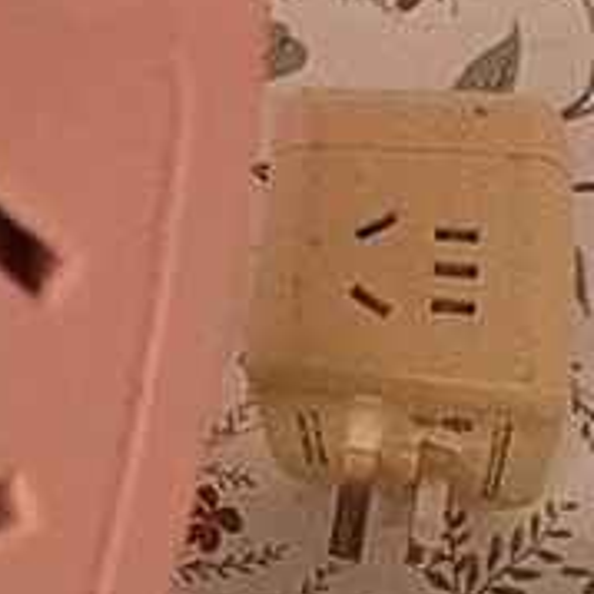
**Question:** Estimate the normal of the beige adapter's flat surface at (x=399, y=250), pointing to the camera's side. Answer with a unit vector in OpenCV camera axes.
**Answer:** (-0.13, -0.43, -0.89)

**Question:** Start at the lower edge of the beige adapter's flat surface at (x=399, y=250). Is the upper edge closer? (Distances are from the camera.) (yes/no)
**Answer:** No.

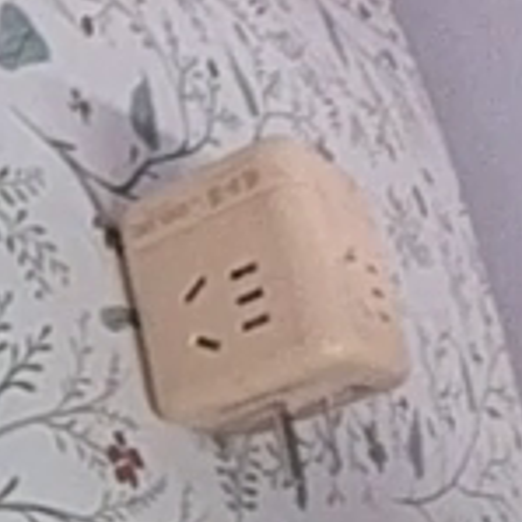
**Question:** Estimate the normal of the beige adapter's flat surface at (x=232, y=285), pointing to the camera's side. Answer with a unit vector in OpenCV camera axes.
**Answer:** (-0.46, -0.15, -0.87)

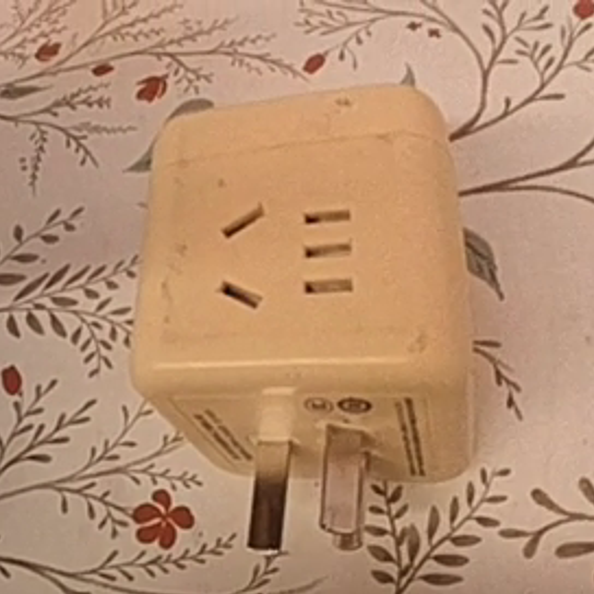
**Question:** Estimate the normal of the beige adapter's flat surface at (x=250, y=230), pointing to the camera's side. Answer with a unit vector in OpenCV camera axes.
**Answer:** (-0.22, -0.47, -0.85)

